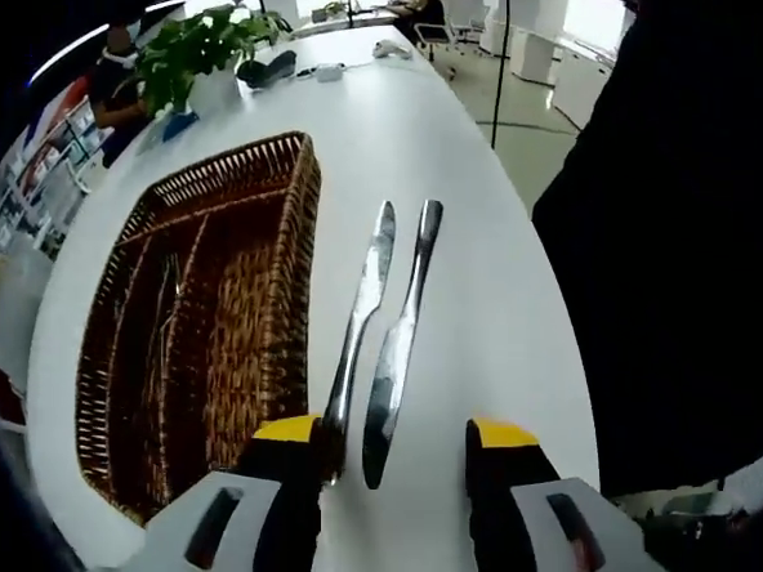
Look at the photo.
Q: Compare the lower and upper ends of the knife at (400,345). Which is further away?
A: upper
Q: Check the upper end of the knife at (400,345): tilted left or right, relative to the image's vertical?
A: right
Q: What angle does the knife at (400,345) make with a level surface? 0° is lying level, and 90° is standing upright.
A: 0 degrees
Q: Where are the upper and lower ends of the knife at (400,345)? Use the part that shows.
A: (435,201) and (362,486)
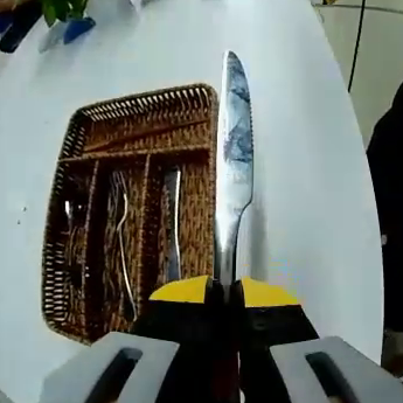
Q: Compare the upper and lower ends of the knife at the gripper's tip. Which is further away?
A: upper
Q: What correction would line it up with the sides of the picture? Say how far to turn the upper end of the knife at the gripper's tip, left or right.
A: turn it left by 4 degrees
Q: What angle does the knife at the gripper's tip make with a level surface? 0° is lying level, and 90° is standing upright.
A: 6 degrees
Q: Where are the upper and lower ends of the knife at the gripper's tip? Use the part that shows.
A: (239,51) and (223,297)
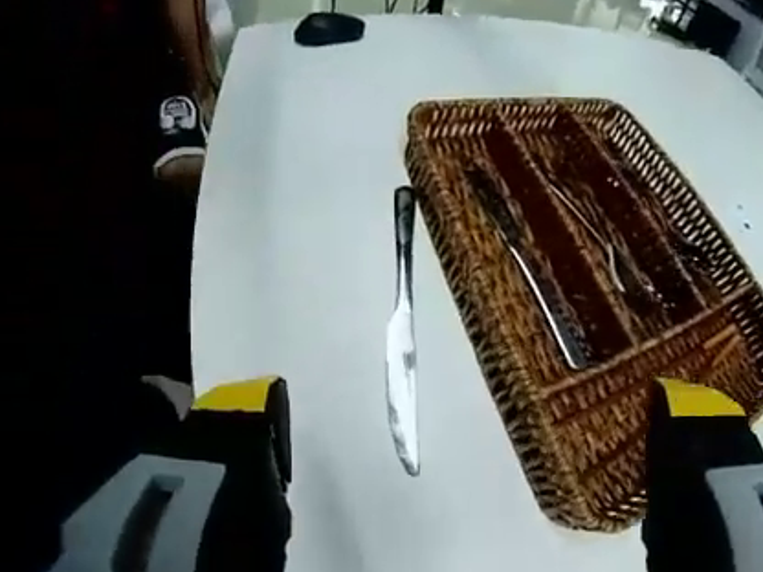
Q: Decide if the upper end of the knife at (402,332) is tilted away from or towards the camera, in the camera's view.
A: away
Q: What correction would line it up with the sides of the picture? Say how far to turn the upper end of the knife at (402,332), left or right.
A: 0 degrees
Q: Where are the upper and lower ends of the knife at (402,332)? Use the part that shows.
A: (406,187) and (404,475)
